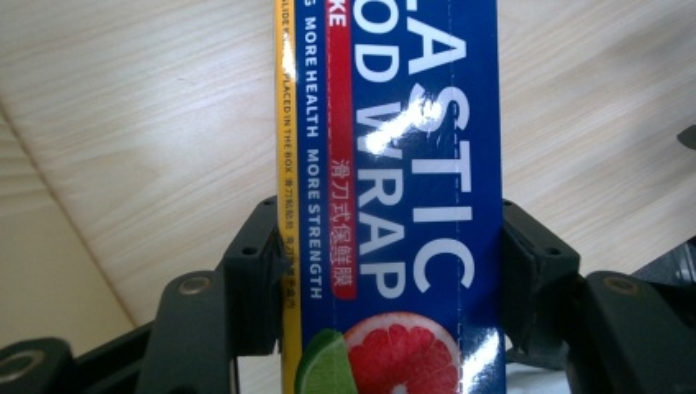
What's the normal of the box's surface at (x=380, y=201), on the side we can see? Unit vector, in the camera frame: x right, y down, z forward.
[0.08, -0.06, -1.00]
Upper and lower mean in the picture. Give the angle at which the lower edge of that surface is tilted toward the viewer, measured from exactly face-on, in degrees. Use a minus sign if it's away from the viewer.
3
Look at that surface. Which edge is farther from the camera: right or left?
The right edge
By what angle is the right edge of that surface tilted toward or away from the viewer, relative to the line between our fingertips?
Away from the viewer by 4 degrees
